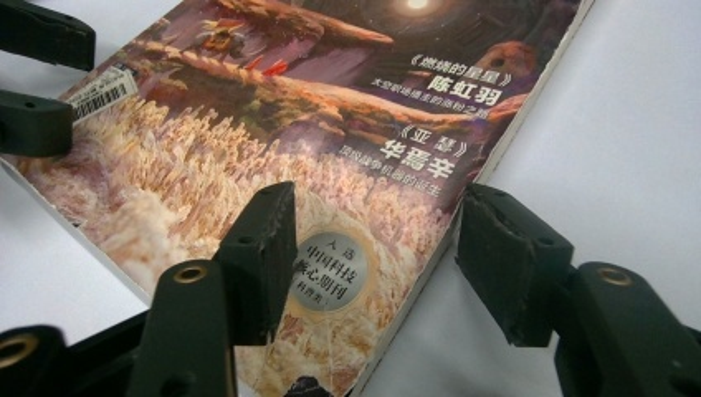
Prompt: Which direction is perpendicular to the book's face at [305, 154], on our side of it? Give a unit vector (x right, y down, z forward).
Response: [-0.17, -0.47, -0.86]

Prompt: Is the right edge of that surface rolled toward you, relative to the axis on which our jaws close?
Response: Yes

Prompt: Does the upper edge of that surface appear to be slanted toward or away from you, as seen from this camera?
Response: Away from me

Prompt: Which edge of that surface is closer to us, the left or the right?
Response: The right edge

